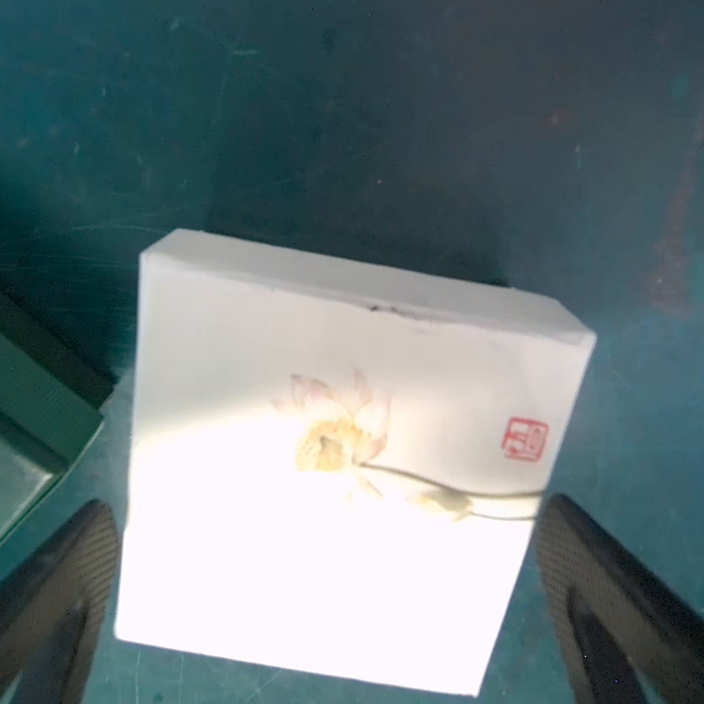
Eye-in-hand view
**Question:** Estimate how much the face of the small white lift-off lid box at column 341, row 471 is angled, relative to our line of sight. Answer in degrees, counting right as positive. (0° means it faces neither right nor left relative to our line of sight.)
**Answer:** 2

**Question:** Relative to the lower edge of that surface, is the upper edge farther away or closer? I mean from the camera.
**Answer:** Closer.

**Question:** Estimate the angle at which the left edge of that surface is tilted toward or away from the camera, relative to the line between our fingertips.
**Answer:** 1° away.

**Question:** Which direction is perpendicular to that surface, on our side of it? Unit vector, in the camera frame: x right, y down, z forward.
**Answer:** x=0.05, y=0.38, z=-0.92

